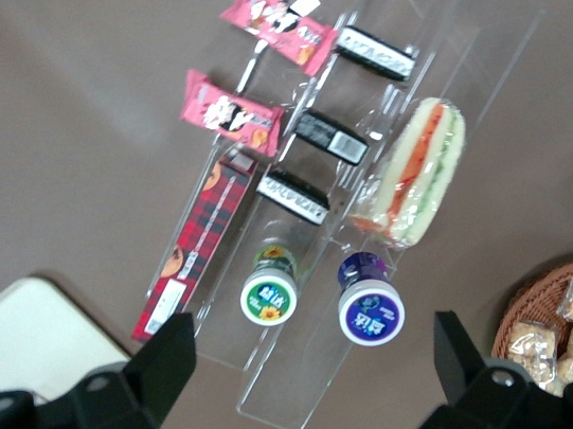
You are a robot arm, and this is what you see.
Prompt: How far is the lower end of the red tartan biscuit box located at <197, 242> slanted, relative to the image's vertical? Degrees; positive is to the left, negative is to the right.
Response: 28

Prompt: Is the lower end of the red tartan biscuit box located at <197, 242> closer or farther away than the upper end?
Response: farther away

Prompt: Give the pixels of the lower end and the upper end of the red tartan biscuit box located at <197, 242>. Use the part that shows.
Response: <144, 342> and <243, 155>

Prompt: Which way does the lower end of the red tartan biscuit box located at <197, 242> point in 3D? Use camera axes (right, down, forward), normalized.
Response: (-0.47, 0.82, 0.32)

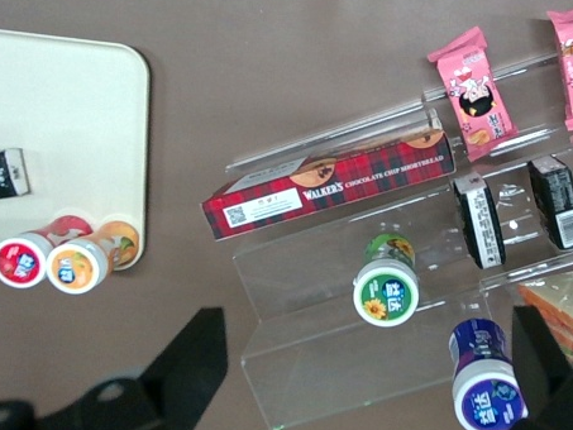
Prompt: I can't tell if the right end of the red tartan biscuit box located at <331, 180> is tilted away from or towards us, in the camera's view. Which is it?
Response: towards

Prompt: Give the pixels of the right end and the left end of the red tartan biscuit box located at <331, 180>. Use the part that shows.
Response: <449, 147> and <204, 216>

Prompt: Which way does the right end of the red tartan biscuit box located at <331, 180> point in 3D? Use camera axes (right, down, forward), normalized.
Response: (0.90, -0.24, -0.37)

